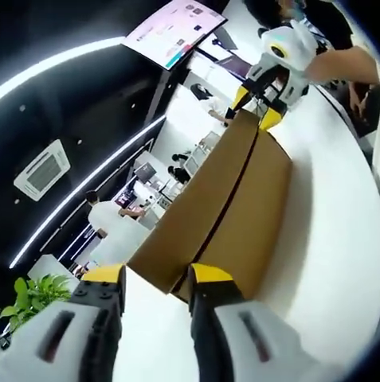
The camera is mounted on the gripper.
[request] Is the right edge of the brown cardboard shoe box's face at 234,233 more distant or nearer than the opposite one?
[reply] more distant
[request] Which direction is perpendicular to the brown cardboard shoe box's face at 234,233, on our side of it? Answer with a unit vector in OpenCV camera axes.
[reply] [0.49, -0.30, -0.82]
